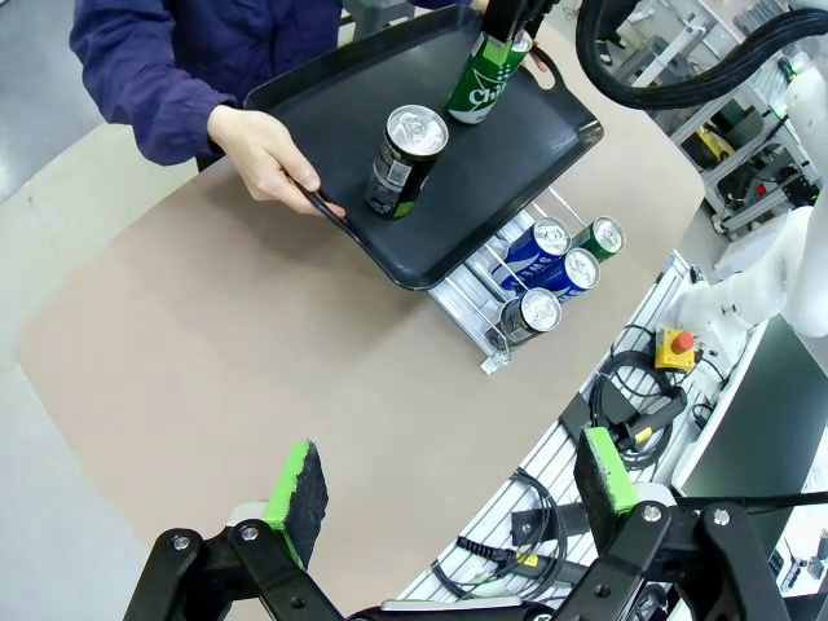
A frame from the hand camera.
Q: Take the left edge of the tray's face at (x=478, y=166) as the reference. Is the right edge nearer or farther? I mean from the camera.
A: Farther.
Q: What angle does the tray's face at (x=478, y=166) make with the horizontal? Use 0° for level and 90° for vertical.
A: 5 degrees.
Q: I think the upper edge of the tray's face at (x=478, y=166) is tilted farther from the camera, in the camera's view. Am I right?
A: Yes.
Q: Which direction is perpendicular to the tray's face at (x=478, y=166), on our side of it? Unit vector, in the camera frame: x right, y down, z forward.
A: (0.28, -0.20, -0.94)
